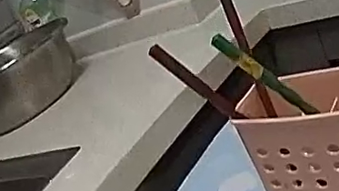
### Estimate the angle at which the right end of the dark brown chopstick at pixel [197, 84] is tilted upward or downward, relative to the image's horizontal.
down by 38°

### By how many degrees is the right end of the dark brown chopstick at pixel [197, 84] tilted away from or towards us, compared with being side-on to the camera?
away by 20°

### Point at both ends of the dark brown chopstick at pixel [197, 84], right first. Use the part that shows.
[243, 121] and [150, 47]

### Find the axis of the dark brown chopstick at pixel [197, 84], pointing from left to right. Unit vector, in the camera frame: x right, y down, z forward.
[0.76, 0.56, 0.31]

